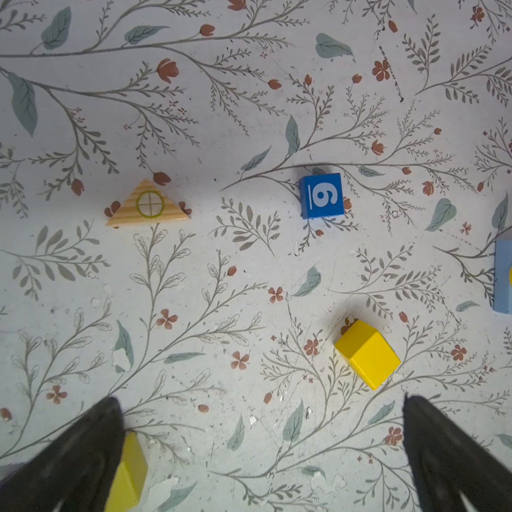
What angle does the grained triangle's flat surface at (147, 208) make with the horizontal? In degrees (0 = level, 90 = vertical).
1°
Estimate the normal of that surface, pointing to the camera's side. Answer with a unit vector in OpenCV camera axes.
[0.13, 0.06, -0.99]
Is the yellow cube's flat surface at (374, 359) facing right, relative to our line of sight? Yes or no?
yes
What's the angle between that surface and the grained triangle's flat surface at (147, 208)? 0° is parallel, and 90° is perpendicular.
2°
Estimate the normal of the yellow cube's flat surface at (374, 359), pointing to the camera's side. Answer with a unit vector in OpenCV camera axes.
[0.11, 0.04, -0.99]
